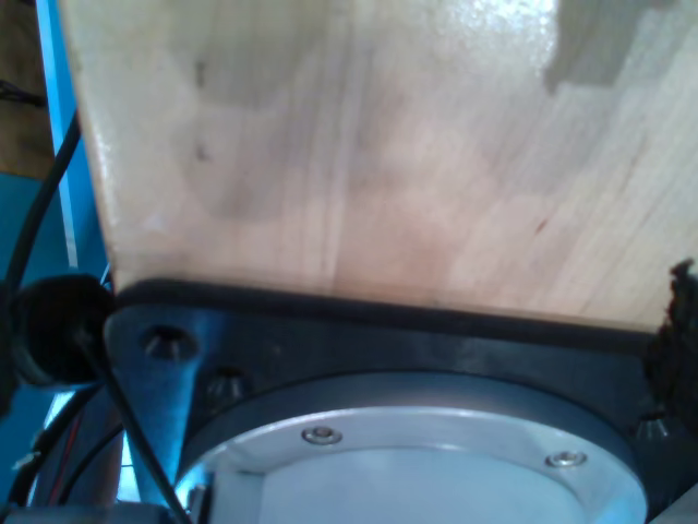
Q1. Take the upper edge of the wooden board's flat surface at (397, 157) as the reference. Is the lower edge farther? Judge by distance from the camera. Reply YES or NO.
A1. YES

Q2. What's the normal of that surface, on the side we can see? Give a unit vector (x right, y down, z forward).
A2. (-0.02, 0.71, -0.70)

